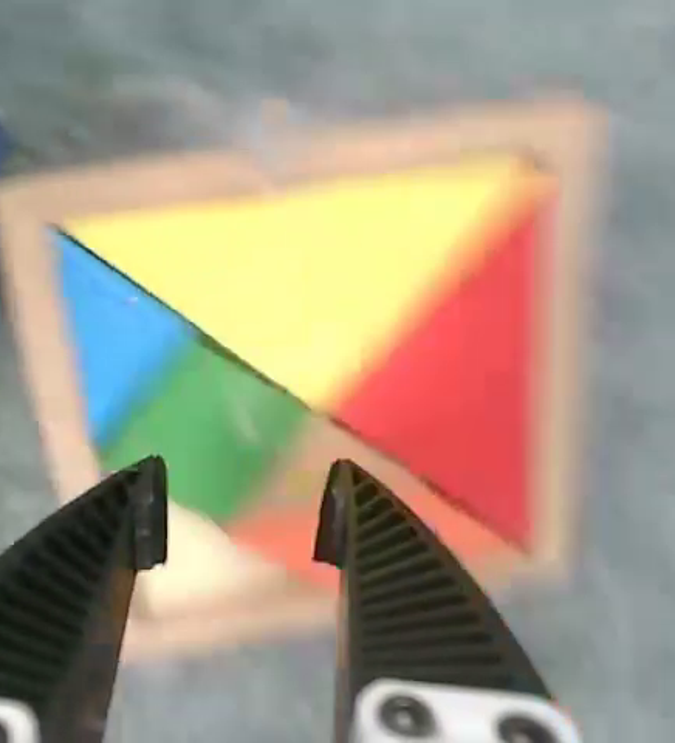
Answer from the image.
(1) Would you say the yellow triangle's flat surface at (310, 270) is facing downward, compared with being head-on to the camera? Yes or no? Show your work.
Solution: Normal (right, down, forward): x=0.25, y=0.33, z=-0.91
Result: yes
